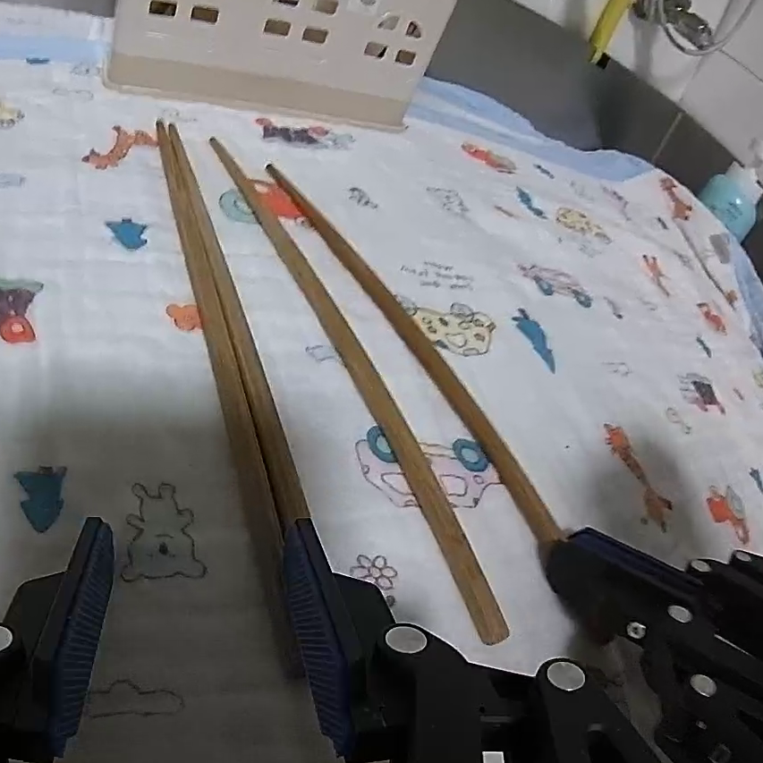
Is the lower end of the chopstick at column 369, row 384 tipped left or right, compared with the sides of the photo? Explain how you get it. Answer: Ends: lower column 499, row 642; upper column 211, row 139
Result: right
